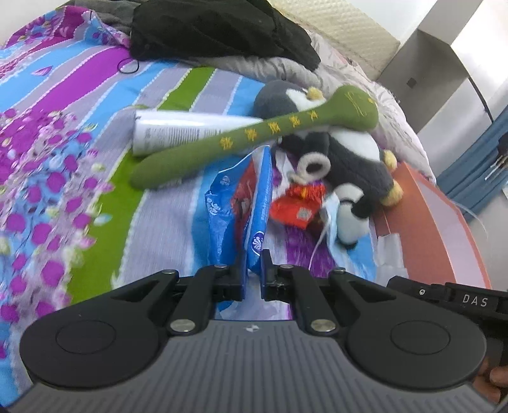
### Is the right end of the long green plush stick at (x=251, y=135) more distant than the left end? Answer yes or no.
Yes.

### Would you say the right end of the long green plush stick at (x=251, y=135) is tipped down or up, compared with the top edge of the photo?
Up.

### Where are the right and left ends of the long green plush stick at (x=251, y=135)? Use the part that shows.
(x=375, y=101) and (x=130, y=182)

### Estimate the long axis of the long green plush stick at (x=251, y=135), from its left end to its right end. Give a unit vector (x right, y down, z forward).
[0.84, -0.40, 0.36]

